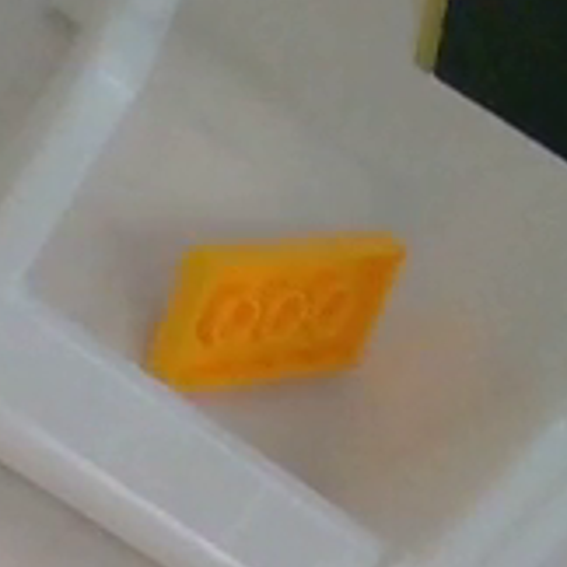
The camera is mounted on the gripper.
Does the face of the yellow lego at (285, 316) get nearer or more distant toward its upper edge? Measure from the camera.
Nearer.
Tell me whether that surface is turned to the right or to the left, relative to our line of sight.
Right.
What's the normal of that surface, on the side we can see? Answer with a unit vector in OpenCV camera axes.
(0.69, 0.36, -0.63)
